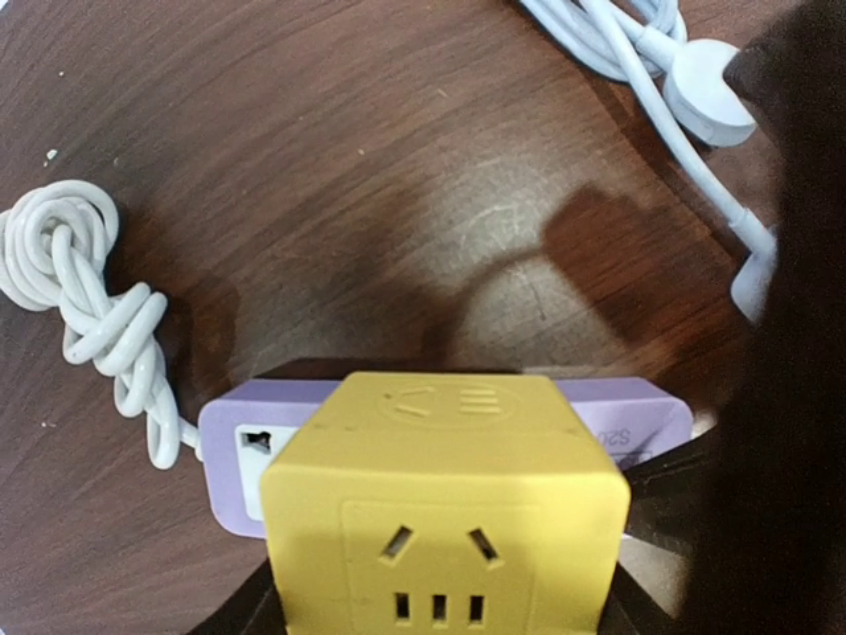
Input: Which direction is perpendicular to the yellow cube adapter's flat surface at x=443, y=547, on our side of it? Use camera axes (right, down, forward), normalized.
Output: [-0.06, 0.05, -1.00]
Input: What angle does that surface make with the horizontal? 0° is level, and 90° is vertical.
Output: 2°.
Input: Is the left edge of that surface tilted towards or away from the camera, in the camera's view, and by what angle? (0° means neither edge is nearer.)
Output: Away by 1°.
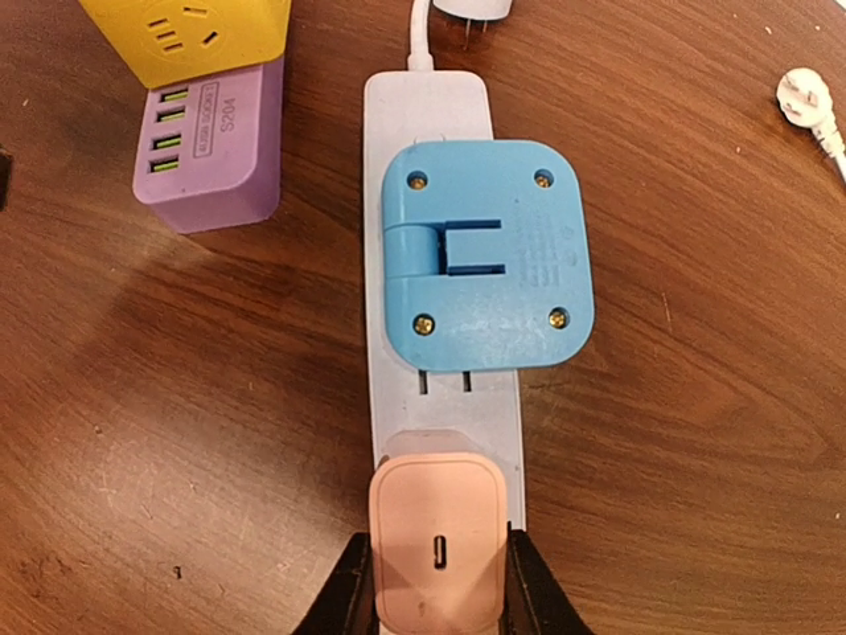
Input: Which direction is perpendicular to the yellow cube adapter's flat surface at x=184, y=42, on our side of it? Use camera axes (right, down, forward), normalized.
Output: [0.11, 0.98, -0.18]
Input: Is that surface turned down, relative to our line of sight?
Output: Yes.
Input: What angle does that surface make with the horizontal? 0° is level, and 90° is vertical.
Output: 88°.
